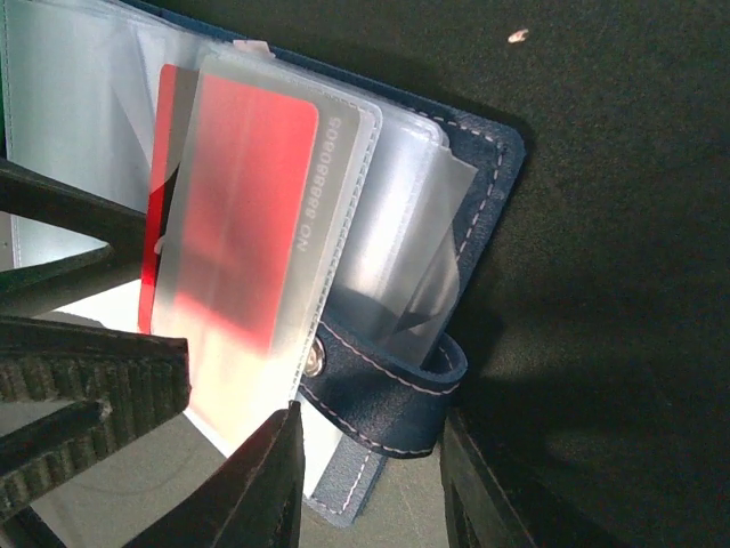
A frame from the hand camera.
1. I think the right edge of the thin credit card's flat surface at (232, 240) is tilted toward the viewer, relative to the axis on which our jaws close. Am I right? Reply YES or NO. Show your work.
Normal (right, down, forward): [-0.56, 0.15, -0.82]
Line between the fingertips: [1.00, -0.01, -0.01]
Result: YES
